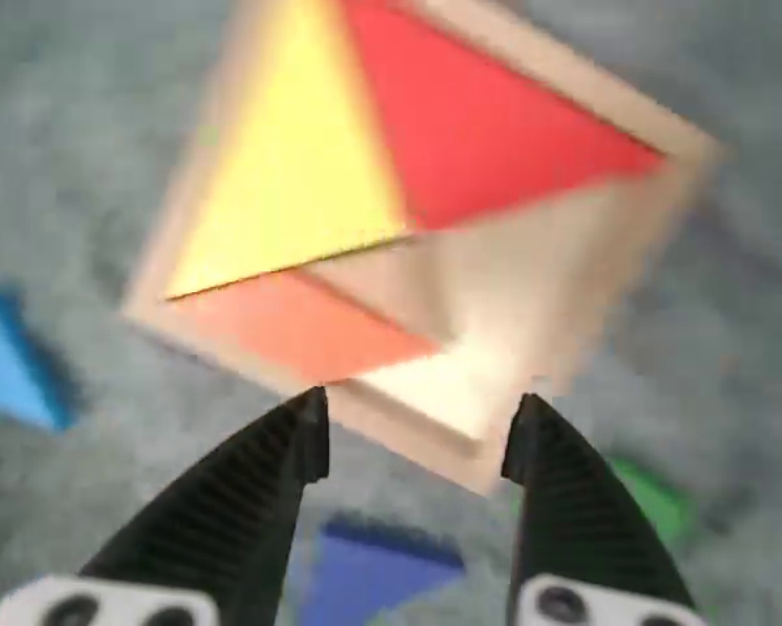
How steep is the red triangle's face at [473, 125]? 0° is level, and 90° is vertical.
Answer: 4°.
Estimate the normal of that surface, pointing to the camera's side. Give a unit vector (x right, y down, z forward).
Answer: (0.02, 0.31, -0.95)
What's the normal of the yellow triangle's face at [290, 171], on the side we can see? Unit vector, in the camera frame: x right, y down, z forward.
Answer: (0.03, 0.27, -0.96)
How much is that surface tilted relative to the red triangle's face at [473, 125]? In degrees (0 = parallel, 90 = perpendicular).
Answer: 3°.
